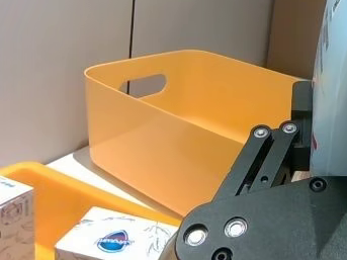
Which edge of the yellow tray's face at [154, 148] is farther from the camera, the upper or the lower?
Lower
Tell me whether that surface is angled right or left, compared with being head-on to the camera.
Left
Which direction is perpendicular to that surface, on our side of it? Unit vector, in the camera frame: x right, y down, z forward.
[-0.72, 0.38, -0.58]
